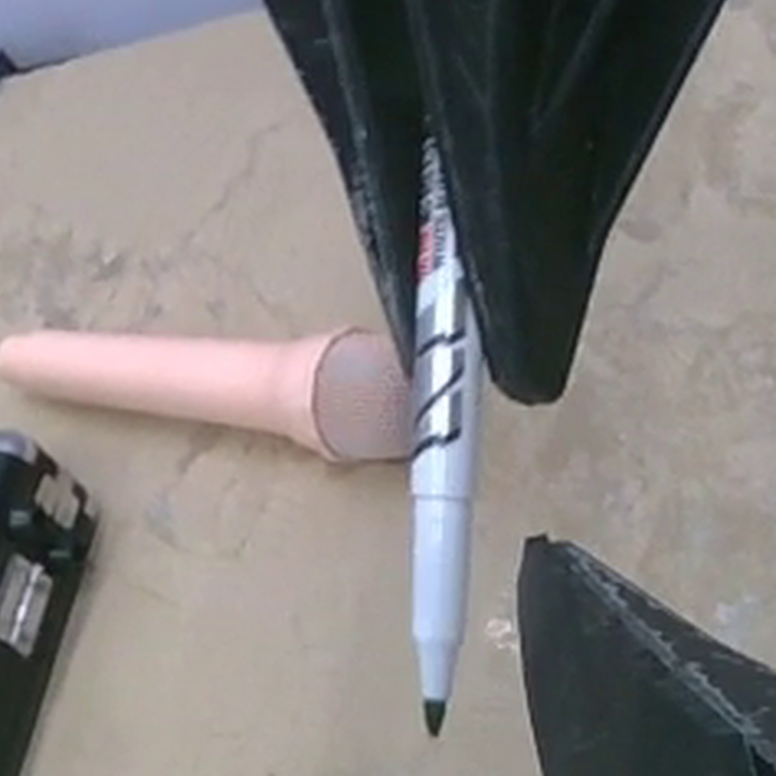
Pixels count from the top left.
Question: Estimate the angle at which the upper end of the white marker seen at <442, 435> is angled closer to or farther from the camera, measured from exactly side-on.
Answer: farther by 1°

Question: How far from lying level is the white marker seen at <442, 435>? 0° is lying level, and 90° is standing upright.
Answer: 31°

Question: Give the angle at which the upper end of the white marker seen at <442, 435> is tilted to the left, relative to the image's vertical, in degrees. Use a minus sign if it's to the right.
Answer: 0

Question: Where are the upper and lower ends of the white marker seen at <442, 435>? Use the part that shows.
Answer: <442, 142> and <441, 735>

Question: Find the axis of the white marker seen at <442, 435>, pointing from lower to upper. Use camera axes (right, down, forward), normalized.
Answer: (0.00, -1.00, 0.06)

